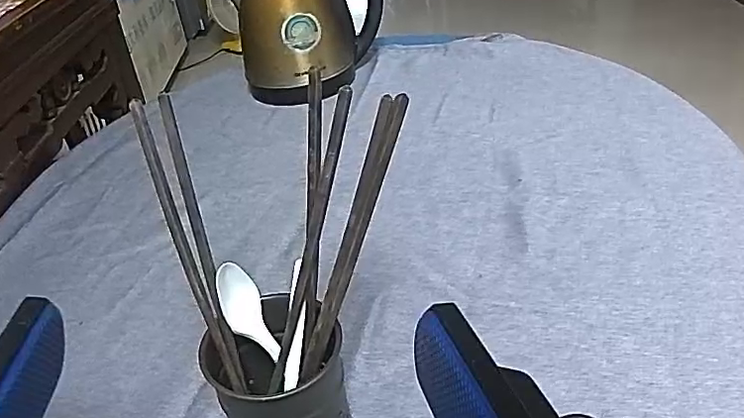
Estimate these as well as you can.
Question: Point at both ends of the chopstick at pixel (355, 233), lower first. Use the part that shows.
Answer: (307, 373) and (396, 92)

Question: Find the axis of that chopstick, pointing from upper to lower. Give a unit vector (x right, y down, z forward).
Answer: x=-0.29, y=0.94, z=0.19

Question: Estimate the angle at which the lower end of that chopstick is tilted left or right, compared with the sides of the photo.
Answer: Left by 18°

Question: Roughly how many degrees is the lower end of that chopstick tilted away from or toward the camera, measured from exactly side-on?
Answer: Away by 15°

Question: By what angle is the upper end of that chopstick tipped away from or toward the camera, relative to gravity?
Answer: Away by 22°

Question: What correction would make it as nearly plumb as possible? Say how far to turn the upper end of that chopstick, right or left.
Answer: Turn it left by 27°

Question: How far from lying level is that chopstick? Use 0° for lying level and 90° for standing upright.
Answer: 57°

